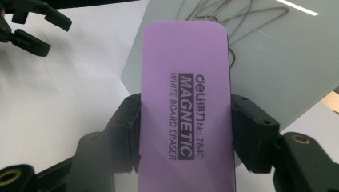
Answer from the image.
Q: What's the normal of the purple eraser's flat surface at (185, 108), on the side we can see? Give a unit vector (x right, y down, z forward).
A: [-0.02, -0.13, -0.99]
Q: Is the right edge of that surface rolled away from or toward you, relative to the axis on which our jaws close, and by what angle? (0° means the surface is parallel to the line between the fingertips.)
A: 2° toward me
